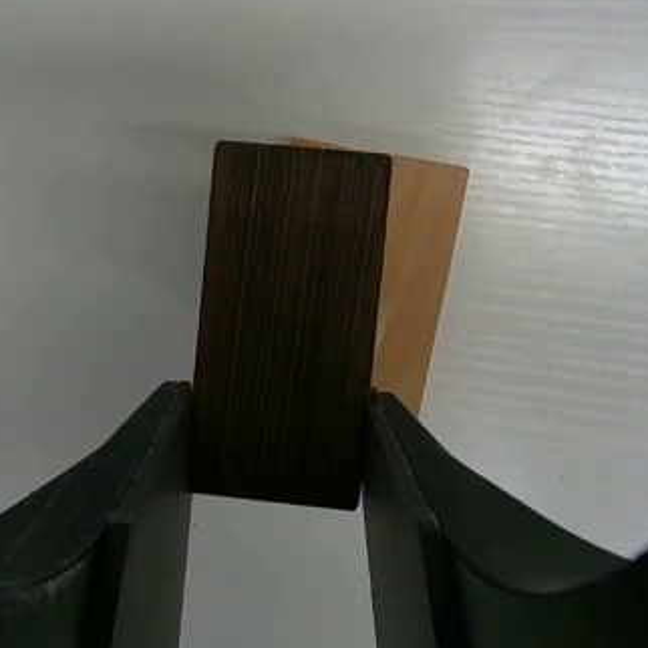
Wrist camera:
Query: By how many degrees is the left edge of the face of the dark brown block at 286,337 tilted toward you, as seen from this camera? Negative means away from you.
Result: -6
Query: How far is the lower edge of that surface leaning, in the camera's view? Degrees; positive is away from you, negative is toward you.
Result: 7
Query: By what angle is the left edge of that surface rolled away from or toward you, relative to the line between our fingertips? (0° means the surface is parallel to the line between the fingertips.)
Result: away from me by 7°
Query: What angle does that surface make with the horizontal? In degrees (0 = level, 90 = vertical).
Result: 7°
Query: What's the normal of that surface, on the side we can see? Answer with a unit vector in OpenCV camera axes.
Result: [-0.06, 0.10, -0.99]
